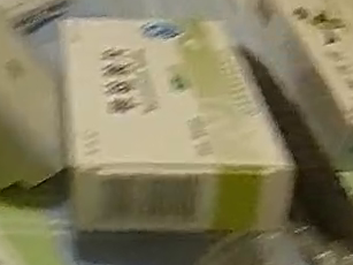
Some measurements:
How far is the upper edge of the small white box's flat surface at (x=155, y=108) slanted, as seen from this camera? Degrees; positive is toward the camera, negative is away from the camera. -61
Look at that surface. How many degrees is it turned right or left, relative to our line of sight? right by 6°
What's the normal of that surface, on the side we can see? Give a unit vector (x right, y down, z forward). x=0.07, y=-0.86, z=-0.50
